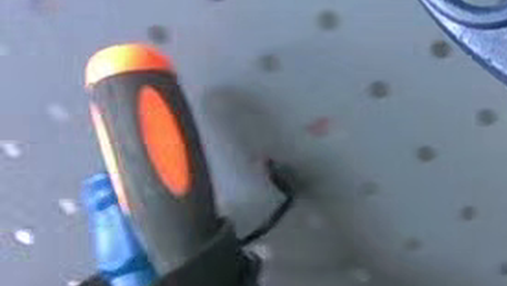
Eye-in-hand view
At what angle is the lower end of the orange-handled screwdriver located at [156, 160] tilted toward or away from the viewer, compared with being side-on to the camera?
6 deg toward the viewer.
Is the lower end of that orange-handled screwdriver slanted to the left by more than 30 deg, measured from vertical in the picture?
No.
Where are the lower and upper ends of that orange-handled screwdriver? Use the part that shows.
[188, 268] and [122, 45]
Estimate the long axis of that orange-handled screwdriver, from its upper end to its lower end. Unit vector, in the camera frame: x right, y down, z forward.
(0.22, 0.97, -0.11)
